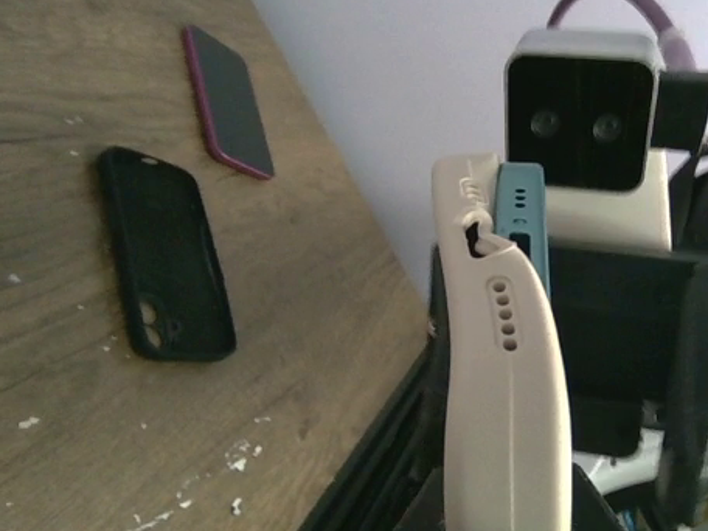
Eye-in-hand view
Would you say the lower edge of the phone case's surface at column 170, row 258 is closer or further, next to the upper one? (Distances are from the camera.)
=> closer
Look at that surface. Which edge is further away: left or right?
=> the right edge
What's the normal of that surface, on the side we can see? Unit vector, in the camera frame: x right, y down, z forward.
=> x=0.78, y=-0.40, z=-0.48
